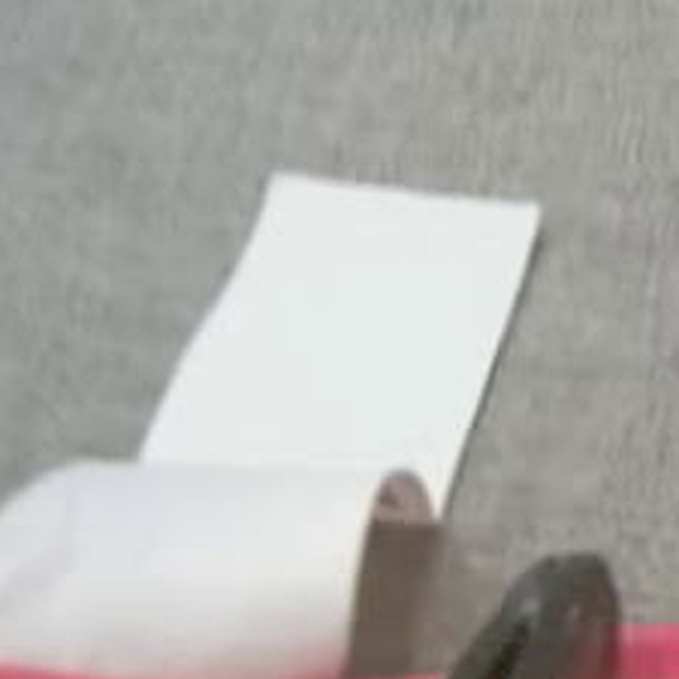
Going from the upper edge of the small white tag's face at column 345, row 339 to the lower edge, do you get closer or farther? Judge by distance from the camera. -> closer
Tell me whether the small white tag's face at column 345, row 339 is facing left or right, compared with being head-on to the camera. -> left
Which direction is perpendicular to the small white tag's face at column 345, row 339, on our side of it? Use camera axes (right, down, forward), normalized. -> [-0.24, -0.62, -0.75]
